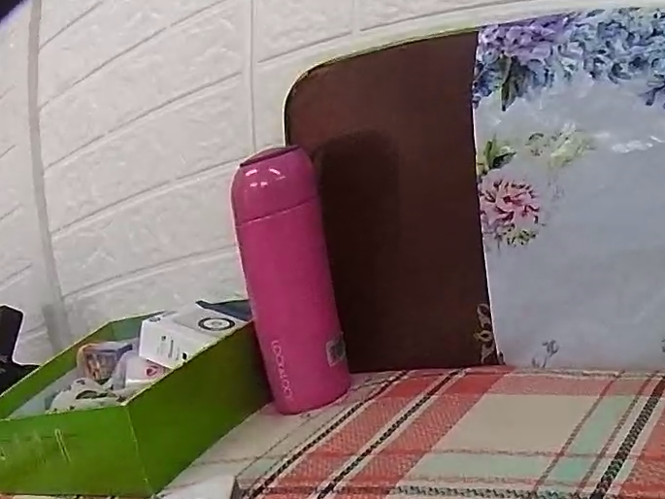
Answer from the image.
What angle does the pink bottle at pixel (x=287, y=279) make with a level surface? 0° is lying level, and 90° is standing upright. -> 89 degrees.
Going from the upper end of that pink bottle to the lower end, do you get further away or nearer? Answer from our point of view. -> Further away.
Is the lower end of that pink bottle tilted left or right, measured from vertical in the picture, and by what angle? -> Right by 10 degrees.
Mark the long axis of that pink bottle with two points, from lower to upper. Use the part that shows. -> (x=316, y=408) and (x=268, y=149)
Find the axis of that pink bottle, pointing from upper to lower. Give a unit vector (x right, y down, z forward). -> [0.21, 0.96, 0.17]
